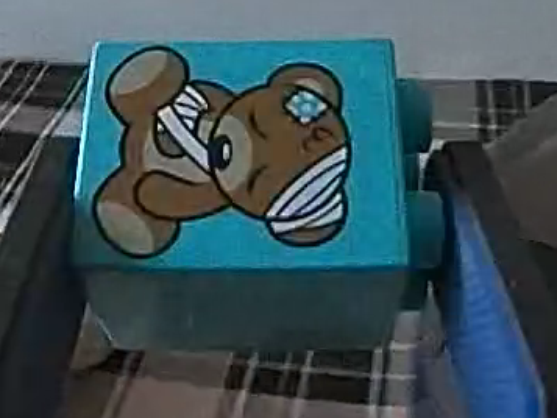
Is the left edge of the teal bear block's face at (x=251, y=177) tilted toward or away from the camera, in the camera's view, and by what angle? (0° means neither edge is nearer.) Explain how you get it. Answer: Normal (right, down, forward): (-0.05, -0.37, -0.93)
Result: Away by 5 degrees
